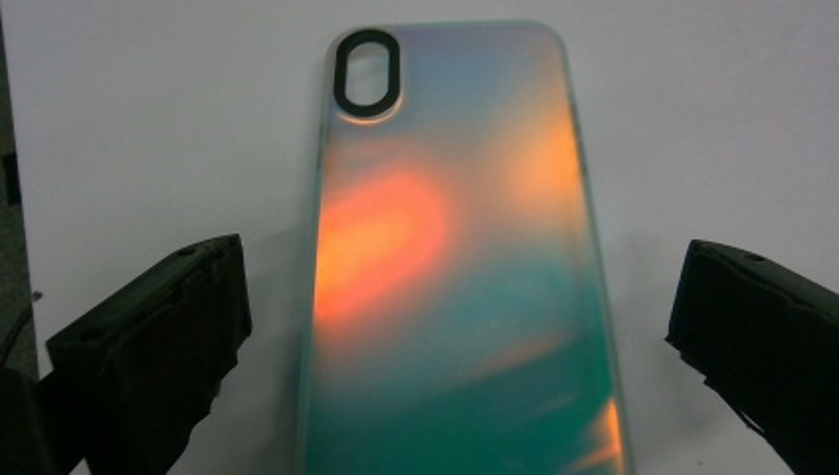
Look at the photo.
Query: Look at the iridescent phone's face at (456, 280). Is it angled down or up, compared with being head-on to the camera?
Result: up
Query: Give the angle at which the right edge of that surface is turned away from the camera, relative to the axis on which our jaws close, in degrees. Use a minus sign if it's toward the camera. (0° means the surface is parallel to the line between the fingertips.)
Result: -1
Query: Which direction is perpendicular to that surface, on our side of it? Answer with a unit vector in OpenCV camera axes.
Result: x=-0.01, y=-0.33, z=-0.94
